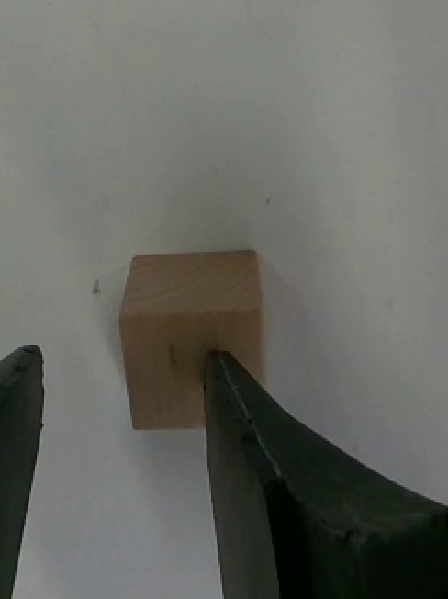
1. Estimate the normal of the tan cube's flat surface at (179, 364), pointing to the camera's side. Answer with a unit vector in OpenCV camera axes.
x=0.03, y=0.47, z=-0.88
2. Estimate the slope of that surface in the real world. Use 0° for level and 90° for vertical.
1°
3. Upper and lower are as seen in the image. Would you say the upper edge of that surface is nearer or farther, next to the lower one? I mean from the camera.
nearer
